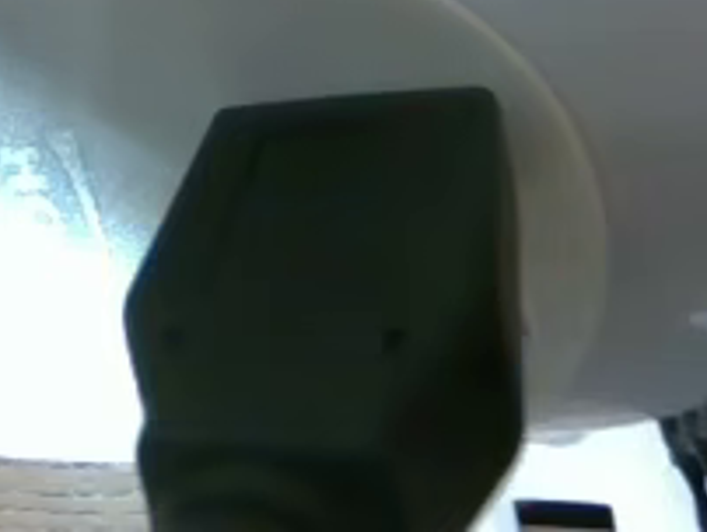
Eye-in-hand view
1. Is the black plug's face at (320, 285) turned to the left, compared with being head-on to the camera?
yes
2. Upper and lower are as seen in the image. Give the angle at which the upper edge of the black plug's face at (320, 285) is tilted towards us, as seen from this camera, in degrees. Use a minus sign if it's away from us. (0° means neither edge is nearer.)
-58
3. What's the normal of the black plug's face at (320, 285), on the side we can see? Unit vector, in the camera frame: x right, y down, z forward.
(-0.11, -0.85, -0.52)
